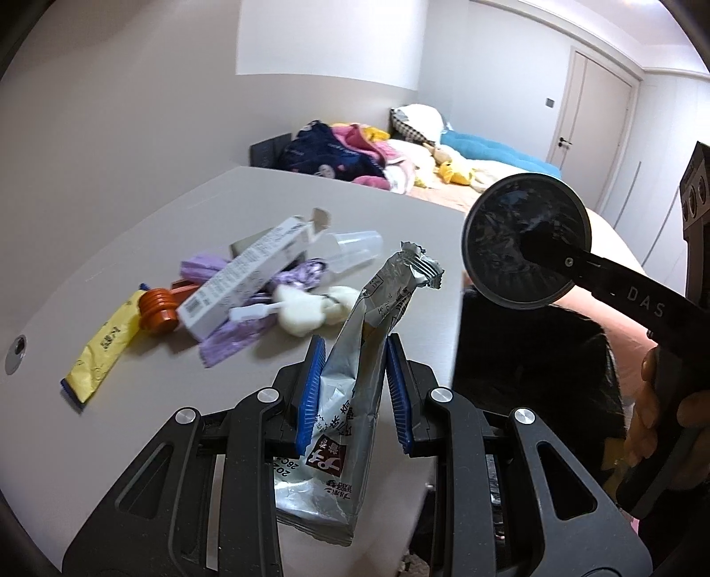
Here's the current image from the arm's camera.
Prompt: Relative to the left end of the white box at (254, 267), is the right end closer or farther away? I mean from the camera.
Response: Farther away.

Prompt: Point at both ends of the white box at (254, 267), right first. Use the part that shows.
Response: (326, 210) and (187, 329)

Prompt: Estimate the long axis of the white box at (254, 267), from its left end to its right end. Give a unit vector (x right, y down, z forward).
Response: (0.65, -0.65, 0.40)

